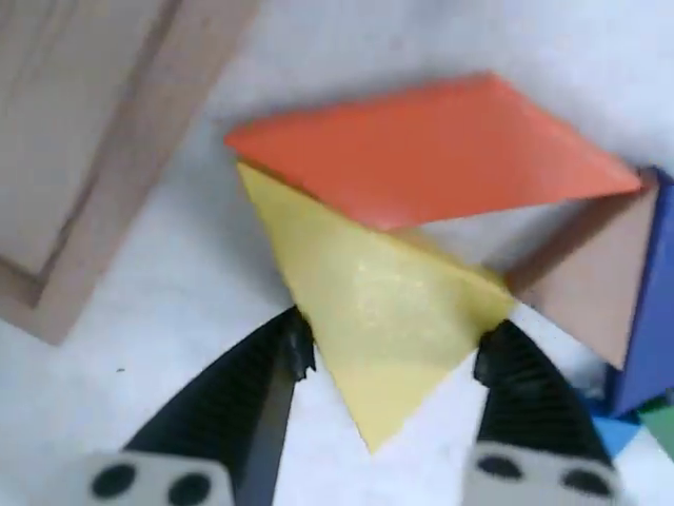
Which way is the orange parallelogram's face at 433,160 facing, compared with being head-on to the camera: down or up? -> Down.
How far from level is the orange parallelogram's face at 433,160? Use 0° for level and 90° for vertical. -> 2 deg.
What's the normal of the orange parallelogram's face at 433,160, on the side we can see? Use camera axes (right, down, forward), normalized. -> (-0.14, 0.60, -0.79)
